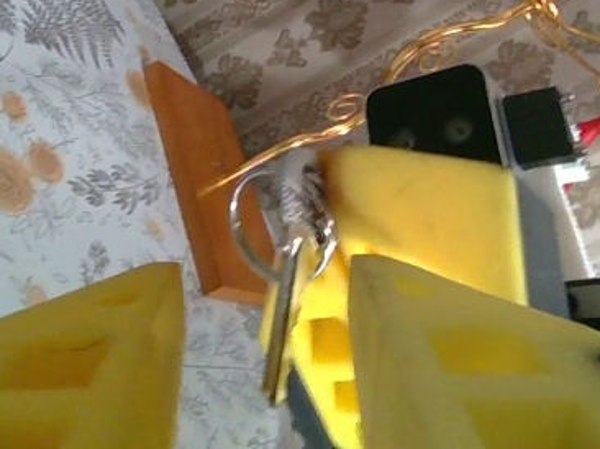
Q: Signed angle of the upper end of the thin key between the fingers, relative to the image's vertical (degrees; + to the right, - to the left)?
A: 10
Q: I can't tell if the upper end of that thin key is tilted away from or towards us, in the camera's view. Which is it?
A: Towards us.
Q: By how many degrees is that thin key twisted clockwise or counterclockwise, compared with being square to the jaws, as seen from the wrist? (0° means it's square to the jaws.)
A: 8° clockwise.
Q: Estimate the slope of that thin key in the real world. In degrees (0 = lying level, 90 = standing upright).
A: 40°.
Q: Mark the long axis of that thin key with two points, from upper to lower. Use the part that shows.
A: column 300, row 225 and column 269, row 404
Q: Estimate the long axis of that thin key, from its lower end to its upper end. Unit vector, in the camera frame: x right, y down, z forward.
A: x=0.15, y=-0.80, z=-0.58
